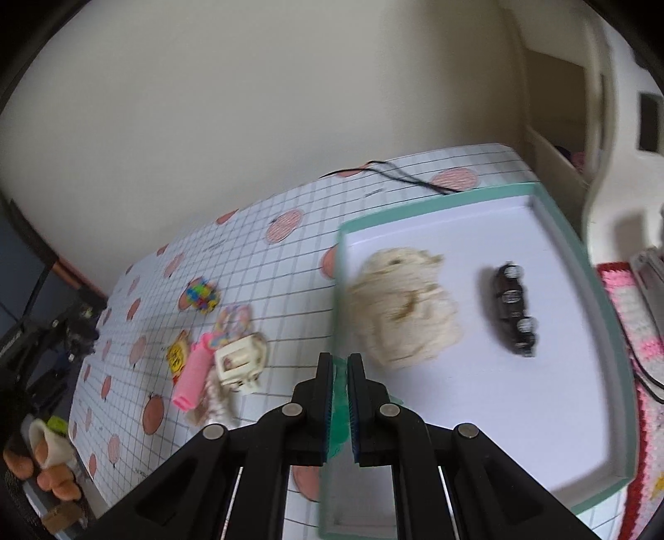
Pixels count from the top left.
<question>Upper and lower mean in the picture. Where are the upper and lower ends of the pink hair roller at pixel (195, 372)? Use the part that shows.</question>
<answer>(209, 333) and (183, 411)</answer>
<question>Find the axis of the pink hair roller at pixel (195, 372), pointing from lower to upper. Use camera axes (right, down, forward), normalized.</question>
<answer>x=-0.16, y=-0.37, z=0.92</answer>
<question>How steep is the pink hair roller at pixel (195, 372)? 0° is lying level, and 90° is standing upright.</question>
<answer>20°</answer>
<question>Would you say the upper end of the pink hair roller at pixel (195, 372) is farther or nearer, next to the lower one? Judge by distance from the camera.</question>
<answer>Farther</answer>
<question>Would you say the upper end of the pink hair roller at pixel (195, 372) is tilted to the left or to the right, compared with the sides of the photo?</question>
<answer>Right</answer>
